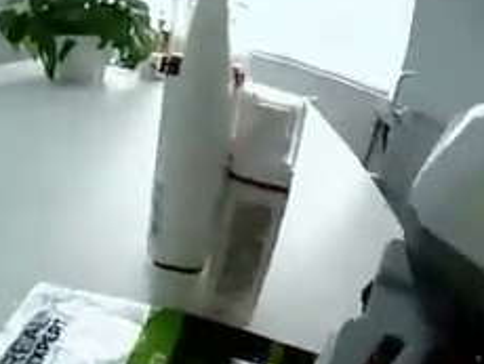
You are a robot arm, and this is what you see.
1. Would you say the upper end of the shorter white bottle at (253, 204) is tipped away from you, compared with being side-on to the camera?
No.
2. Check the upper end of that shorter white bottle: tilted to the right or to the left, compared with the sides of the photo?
To the right.
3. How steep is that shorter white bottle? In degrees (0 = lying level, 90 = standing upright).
86 deg.
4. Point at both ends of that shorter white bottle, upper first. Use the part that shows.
(276, 90) and (224, 318)
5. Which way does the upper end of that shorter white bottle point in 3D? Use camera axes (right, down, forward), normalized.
(0.22, -0.95, -0.23)
